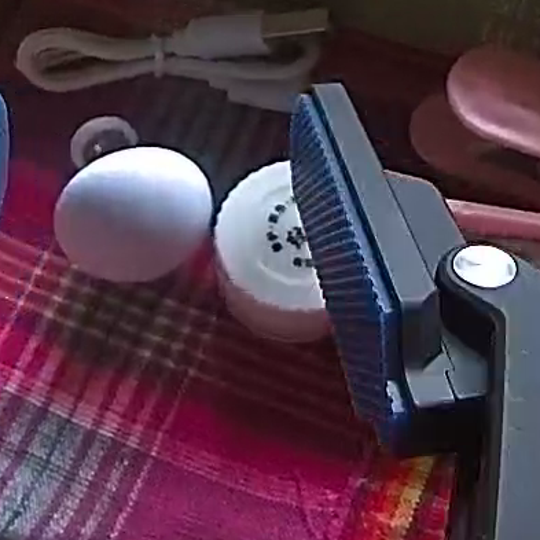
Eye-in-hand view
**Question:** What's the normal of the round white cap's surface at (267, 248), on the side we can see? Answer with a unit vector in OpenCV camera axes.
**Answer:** [-0.01, -0.37, -0.93]

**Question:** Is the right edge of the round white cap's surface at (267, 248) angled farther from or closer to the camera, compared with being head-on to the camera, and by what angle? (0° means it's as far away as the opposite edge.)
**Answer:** closer to the camera by 1 degree

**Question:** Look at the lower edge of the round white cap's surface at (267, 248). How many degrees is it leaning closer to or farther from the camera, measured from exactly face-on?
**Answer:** closer to the camera by 23 degrees

